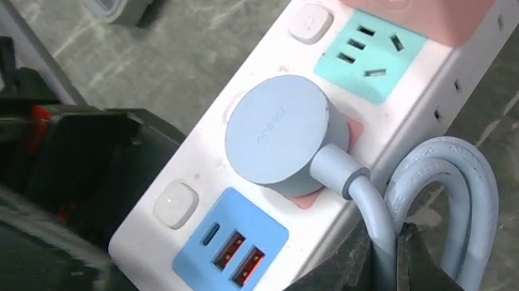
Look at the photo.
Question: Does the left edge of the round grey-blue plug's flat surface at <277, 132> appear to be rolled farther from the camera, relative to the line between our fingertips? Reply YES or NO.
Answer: YES

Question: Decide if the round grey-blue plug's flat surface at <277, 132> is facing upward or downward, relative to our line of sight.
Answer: Up.

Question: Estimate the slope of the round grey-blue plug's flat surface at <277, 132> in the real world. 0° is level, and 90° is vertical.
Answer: 17°.

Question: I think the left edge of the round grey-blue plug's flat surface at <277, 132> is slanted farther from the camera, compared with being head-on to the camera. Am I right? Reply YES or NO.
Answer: YES

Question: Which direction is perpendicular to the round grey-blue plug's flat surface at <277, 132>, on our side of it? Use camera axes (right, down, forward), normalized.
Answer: [-0.49, -0.34, -0.80]

